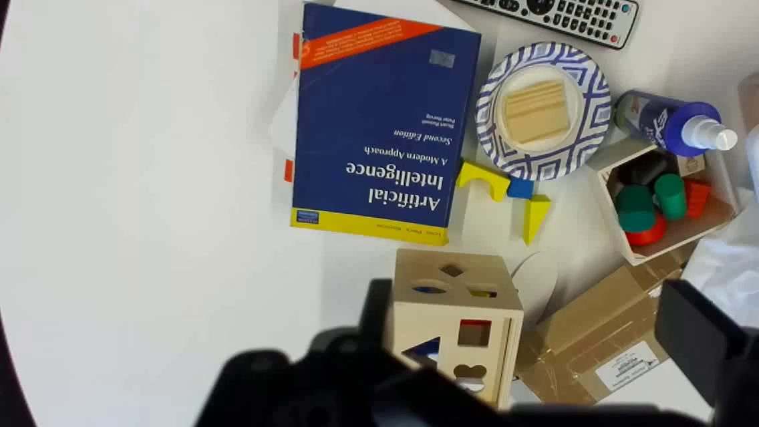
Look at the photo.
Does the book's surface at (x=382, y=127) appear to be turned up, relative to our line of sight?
No
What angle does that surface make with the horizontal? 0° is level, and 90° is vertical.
3 deg
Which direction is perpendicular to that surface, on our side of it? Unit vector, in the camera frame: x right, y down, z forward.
[-0.02, 0.33, -0.94]
